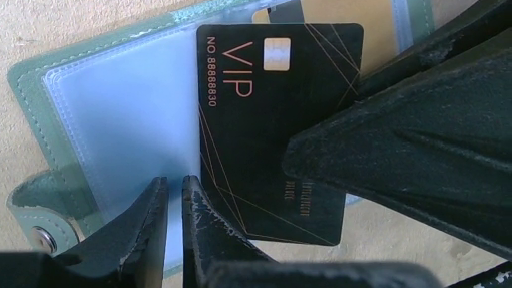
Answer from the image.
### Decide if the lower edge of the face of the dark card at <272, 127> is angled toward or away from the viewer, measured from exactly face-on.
away from the viewer

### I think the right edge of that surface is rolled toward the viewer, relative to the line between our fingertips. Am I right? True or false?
true

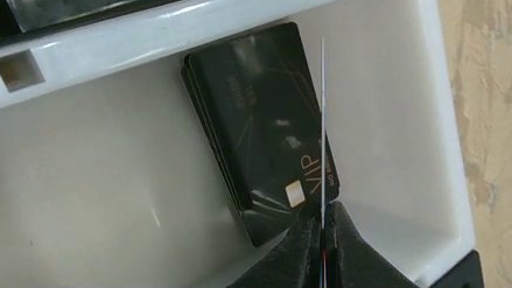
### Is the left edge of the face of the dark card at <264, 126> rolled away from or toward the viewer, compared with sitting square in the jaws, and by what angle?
toward the viewer by 35°

